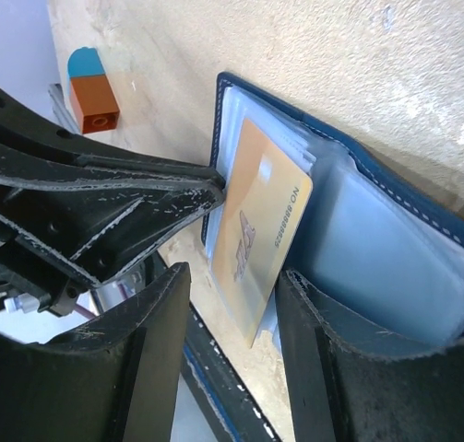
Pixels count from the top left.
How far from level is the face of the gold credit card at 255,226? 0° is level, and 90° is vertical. 10 degrees
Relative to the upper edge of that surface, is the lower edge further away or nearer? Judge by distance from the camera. further away
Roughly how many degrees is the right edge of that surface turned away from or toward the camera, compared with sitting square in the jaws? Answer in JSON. {"direction": "toward", "degrees": 62}
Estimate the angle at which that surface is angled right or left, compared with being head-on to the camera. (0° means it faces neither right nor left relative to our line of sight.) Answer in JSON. {"direction": "left", "degrees": 60}
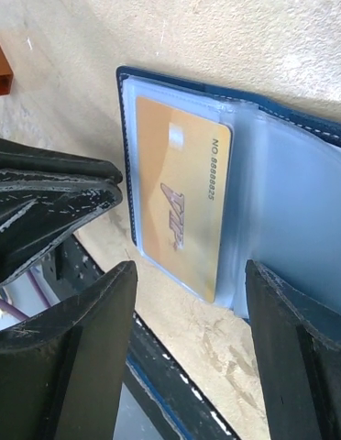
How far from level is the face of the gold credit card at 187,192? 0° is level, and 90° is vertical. 0 degrees
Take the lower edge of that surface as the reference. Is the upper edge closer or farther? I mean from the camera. closer
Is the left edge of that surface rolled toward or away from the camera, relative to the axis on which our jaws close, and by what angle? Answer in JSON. {"direction": "away", "degrees": 46}
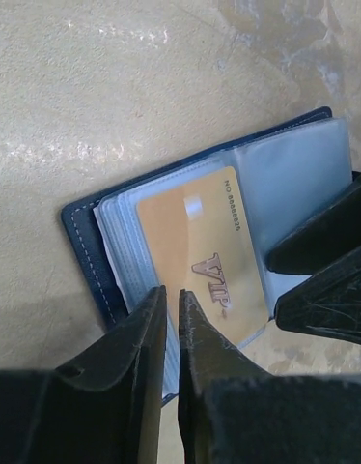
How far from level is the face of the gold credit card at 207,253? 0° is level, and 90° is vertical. 1 degree
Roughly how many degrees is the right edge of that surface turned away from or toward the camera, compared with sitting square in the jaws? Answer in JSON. {"direction": "away", "degrees": 33}
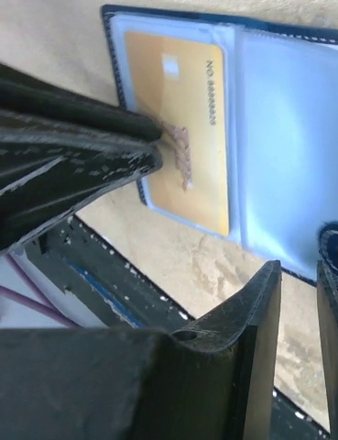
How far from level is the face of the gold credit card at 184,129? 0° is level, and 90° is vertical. 2 degrees
